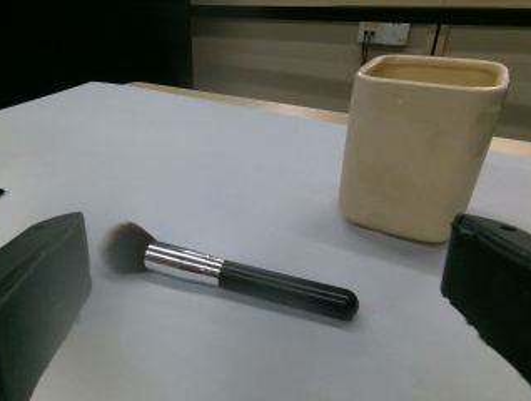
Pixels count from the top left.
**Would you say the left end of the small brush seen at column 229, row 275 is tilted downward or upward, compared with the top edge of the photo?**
Upward.

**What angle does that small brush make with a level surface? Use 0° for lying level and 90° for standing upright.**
2°.

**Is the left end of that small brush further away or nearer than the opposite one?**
Further away.

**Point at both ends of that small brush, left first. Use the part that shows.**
column 104, row 242 and column 357, row 308

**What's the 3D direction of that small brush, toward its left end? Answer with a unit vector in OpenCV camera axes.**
[-0.96, -0.19, 0.19]

